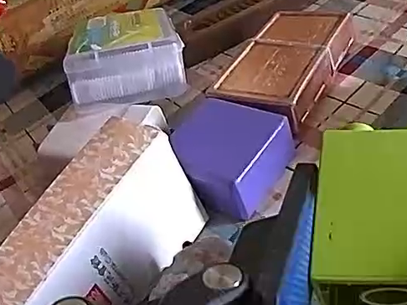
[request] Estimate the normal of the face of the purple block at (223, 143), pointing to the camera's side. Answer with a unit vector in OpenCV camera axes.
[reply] (-0.28, -0.70, -0.66)
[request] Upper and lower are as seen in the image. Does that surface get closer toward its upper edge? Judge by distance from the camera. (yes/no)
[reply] no
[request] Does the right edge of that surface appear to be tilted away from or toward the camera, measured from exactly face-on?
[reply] toward
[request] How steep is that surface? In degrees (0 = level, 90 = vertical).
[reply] 4 degrees
